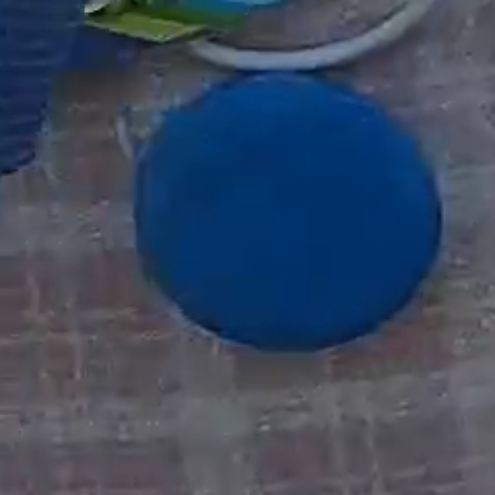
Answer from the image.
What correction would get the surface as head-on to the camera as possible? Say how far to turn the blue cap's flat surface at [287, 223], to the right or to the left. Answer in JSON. {"turn": "left", "degrees": 3}
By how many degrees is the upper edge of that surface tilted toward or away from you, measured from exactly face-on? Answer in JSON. {"direction": "toward", "degrees": 13}
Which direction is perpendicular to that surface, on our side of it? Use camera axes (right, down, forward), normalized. [0.02, 0.25, -0.97]
